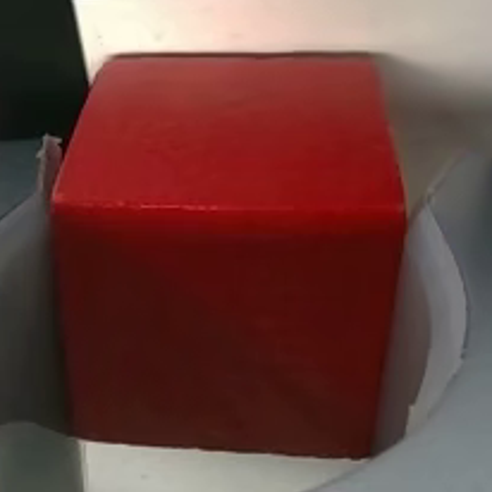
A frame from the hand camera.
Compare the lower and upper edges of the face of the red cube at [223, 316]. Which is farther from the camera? lower
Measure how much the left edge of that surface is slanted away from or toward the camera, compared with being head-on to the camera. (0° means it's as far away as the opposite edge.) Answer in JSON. {"direction": "away", "degrees": 5}
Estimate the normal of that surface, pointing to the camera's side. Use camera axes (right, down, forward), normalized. [-0.04, 0.53, -0.85]
